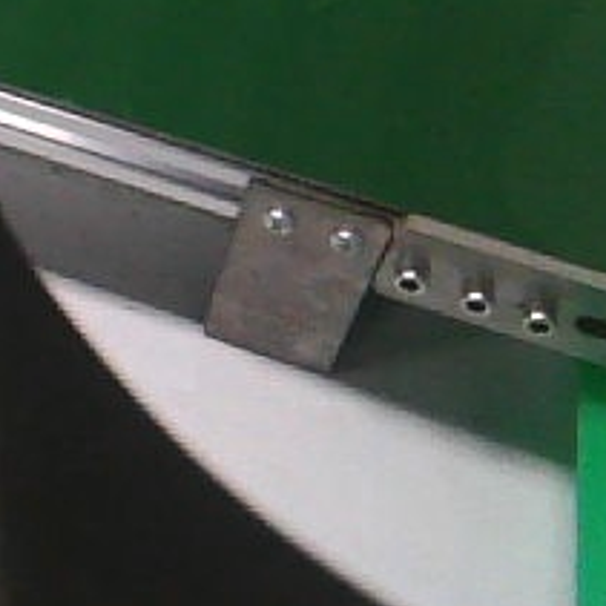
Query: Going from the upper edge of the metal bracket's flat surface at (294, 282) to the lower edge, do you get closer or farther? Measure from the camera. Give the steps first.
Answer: Normal (right, down, forward): (-0.17, 0.81, -0.56)
Result: Farther.
